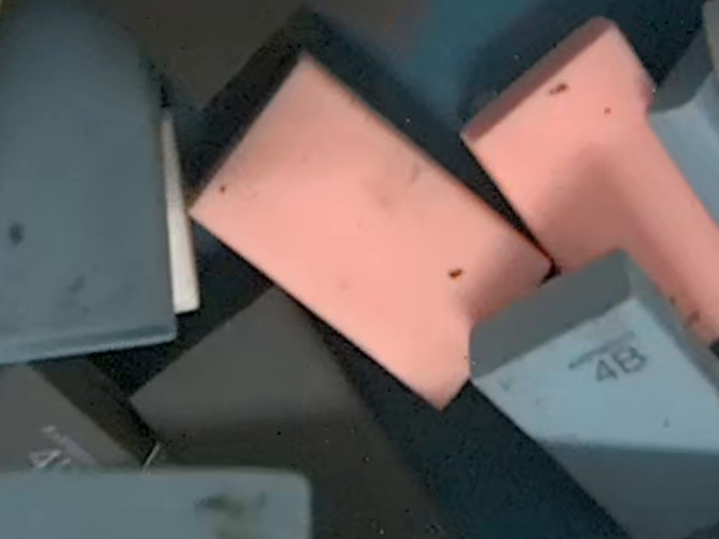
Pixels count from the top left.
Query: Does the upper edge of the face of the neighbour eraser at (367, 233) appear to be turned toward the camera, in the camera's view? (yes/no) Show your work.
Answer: Normal (right, down, forward): [0.09, 0.32, -0.94]
Result: Yes
